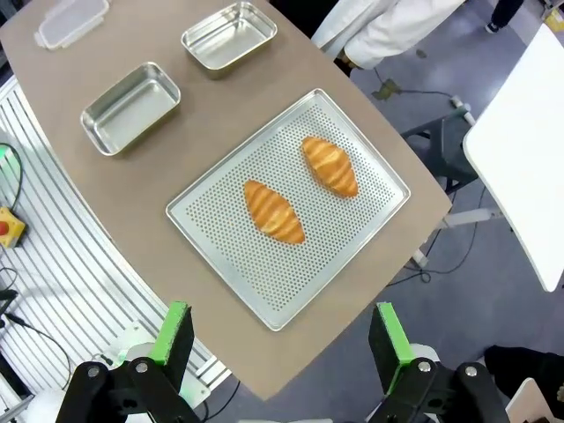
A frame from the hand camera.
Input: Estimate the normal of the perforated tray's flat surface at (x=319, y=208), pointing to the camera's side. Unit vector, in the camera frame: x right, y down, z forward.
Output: (0.18, -0.14, -0.97)
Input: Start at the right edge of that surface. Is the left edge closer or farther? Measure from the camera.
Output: closer
